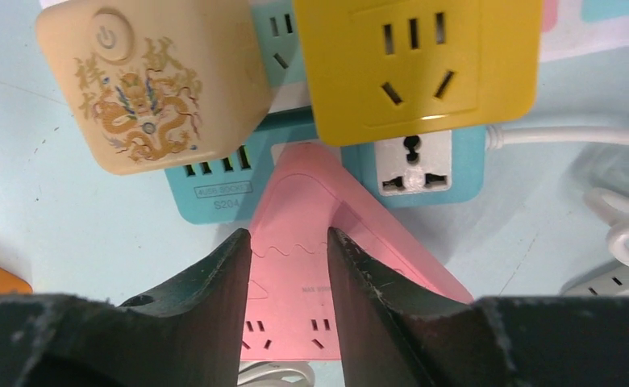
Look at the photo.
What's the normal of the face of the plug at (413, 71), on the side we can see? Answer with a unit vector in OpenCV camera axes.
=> x=-0.10, y=0.46, z=-0.88
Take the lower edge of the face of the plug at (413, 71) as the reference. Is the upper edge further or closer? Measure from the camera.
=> Closer.
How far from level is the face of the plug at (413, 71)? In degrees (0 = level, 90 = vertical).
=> 2°.
